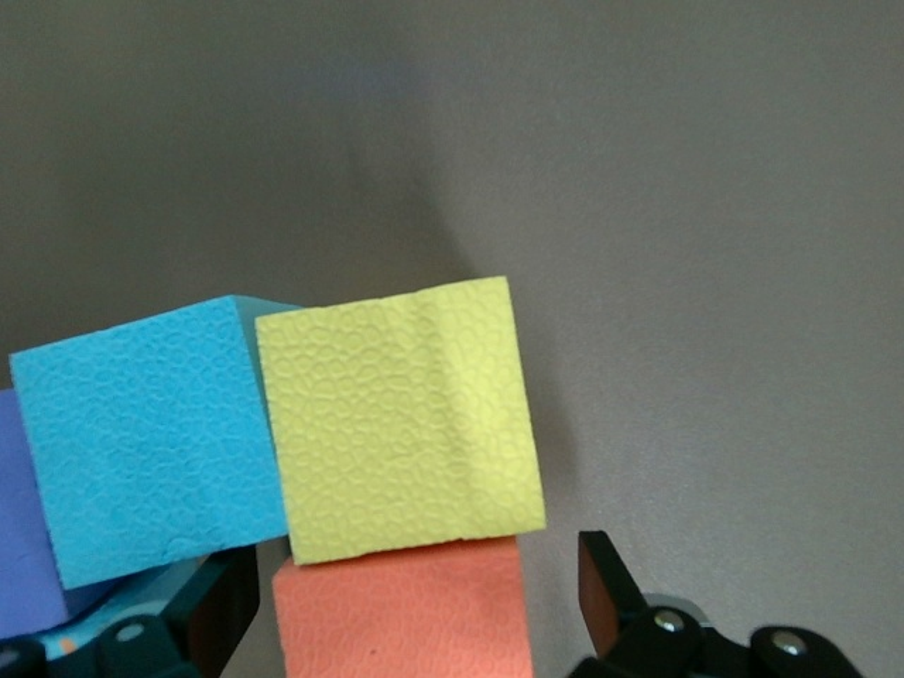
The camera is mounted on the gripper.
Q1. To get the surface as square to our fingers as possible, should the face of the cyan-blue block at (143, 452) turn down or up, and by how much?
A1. Turn it down by 7 degrees

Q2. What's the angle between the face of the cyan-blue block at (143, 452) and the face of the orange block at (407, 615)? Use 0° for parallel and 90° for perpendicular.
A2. 2 degrees

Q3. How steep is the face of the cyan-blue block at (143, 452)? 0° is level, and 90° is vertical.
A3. 3 degrees

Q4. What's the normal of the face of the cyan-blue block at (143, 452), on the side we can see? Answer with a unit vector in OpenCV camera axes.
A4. (-0.01, -0.01, -1.00)

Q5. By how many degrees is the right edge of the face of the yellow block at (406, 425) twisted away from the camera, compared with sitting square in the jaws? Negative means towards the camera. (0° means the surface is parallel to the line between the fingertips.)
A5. -4

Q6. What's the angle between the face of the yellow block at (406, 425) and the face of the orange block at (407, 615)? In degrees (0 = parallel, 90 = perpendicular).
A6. 2 degrees

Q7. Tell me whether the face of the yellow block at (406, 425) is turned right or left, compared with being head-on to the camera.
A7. Left

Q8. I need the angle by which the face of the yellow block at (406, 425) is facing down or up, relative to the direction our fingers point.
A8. Up by 7 degrees

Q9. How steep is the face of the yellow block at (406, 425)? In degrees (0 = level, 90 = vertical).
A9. 1 degree

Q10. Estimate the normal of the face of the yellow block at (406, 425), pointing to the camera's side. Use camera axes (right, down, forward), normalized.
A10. (-0.07, -0.01, -1.00)

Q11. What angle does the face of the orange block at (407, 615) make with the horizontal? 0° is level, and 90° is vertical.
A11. 1 degree

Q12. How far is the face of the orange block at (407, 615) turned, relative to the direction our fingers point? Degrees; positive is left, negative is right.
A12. 3

